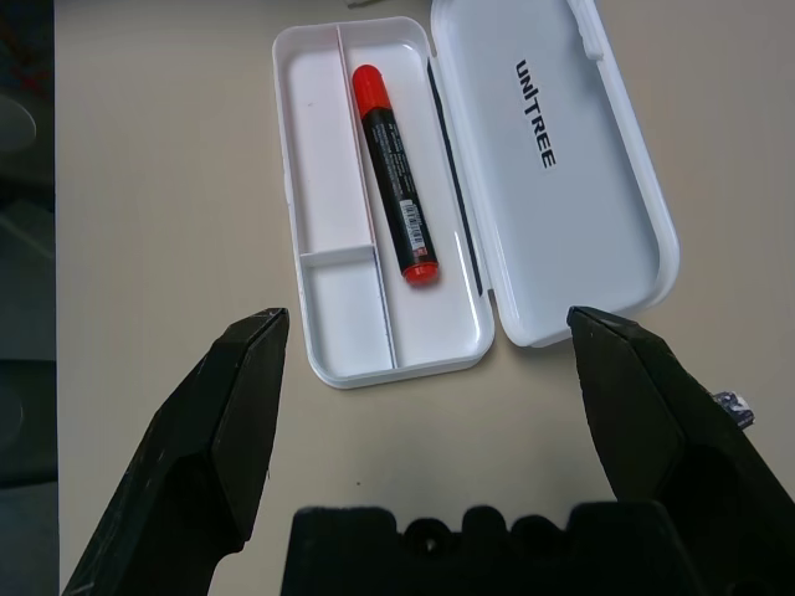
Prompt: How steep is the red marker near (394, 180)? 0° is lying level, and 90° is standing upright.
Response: 1 deg

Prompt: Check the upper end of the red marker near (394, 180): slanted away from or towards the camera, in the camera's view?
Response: Away

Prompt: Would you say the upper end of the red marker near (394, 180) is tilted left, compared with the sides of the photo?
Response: Yes

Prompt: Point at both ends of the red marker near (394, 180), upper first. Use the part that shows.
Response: (361, 66) and (425, 284)

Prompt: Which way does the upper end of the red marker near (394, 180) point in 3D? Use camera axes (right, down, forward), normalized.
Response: (-0.25, -0.93, 0.27)

